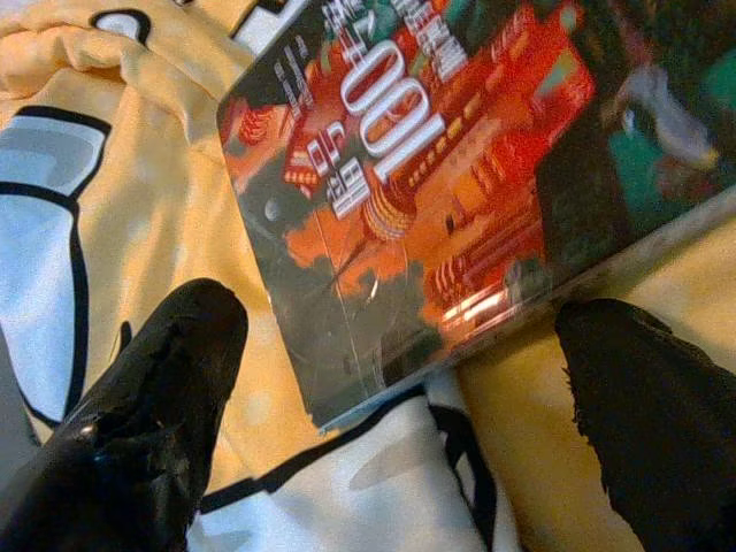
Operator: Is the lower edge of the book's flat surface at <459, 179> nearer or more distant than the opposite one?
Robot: Nearer
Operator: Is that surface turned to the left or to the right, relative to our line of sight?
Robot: To the left
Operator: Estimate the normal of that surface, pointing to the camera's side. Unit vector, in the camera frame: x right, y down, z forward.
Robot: (-0.61, -0.16, -0.77)
